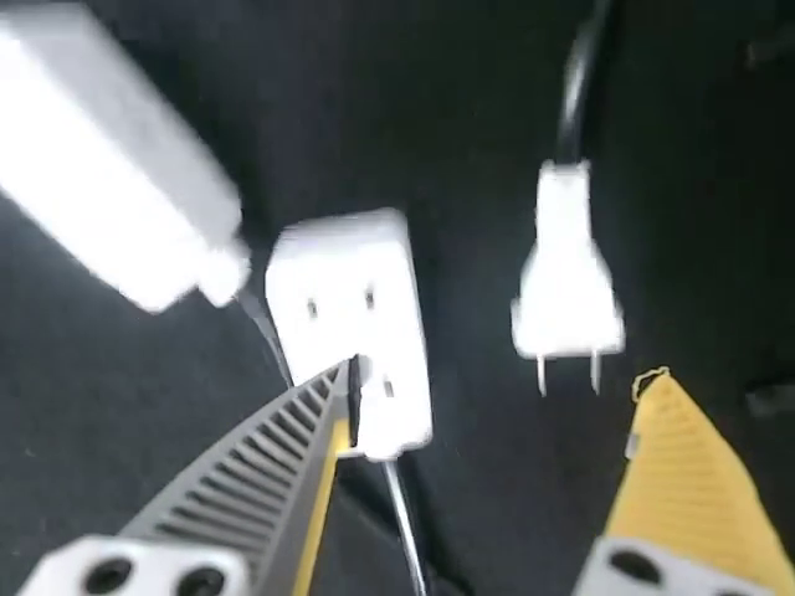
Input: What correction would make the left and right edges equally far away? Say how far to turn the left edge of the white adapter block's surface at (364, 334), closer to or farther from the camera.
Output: turn it closer to the camera by 3°
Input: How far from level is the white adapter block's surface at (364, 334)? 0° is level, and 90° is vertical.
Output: 4°
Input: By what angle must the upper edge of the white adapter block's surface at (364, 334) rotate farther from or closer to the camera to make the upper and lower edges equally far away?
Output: turn it farther from the camera by 31°
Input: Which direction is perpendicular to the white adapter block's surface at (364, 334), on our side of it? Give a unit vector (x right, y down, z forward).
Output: x=0.01, y=0.46, z=-0.89
